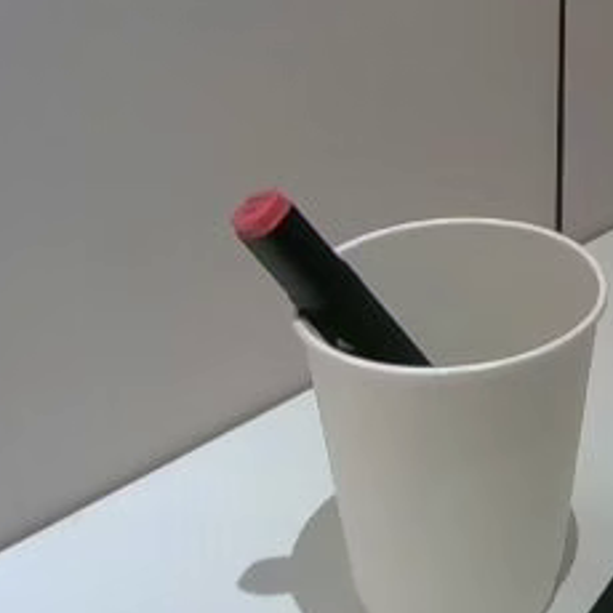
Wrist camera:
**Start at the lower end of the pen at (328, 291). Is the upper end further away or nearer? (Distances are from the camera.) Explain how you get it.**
Ends: upper (243, 202); lower (411, 378)
Axis, lower to upper (right, down, forward): [-0.59, -0.63, -0.51]
Result: nearer

